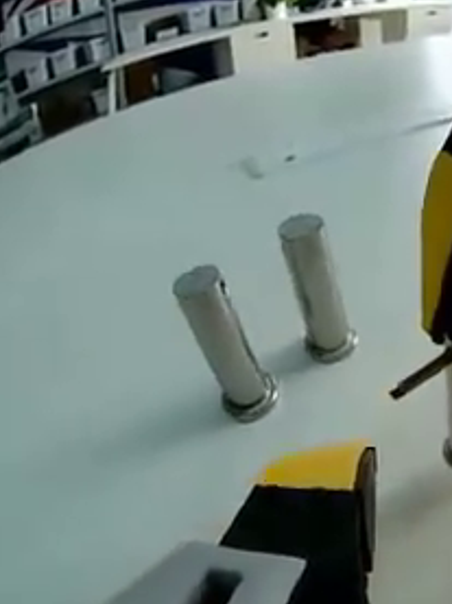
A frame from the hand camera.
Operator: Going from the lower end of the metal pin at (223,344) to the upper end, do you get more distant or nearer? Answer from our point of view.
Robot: nearer
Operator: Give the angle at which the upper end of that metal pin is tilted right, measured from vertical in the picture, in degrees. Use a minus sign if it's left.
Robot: -26
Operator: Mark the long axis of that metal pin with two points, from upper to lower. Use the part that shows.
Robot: (190,270) and (261,417)
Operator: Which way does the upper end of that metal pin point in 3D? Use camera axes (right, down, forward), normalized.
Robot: [-0.33, -0.77, -0.54]
